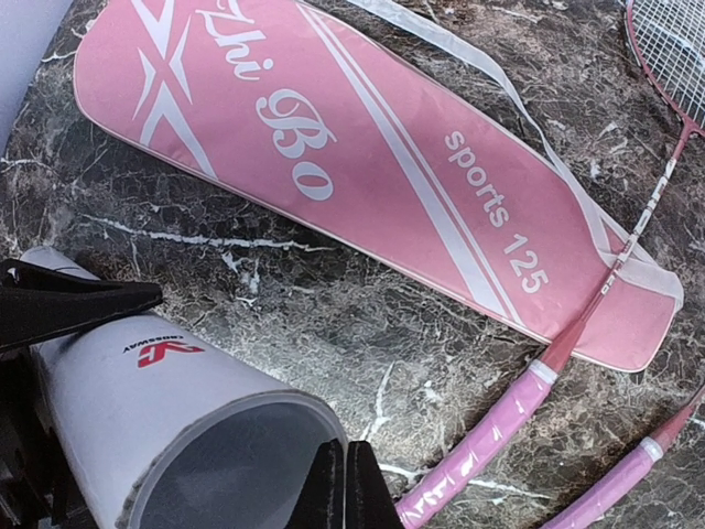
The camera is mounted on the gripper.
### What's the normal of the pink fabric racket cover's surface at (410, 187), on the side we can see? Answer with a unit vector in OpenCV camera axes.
[-0.20, 0.02, -0.98]

